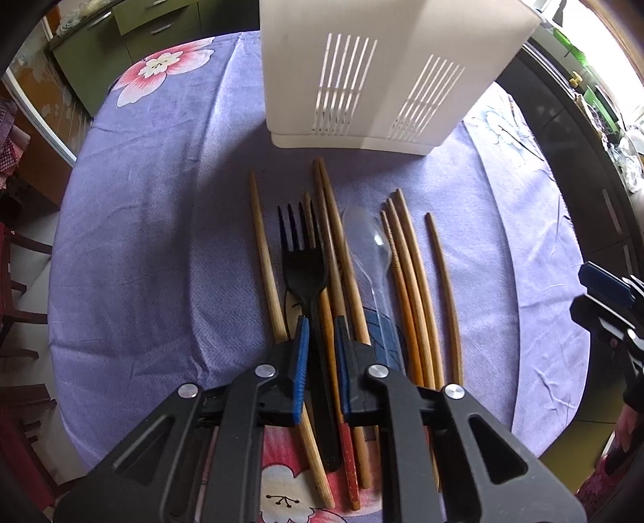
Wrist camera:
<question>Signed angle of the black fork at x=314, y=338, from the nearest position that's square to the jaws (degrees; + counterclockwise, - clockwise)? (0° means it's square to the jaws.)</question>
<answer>8</answer>
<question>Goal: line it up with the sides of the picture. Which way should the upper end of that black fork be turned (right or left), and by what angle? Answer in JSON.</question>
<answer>{"turn": "right", "degrees": 7}</answer>
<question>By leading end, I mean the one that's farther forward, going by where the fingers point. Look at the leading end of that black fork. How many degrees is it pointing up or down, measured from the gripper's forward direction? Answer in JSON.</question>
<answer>{"direction": "up", "degrees": 62}</answer>
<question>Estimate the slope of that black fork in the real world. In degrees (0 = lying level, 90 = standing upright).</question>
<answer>0°.</answer>
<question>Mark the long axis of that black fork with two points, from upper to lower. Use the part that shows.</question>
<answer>x=297, y=202 and x=333, y=471</answer>
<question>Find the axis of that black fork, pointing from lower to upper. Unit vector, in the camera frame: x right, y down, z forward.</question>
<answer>x=-0.13, y=-0.96, z=0.23</answer>
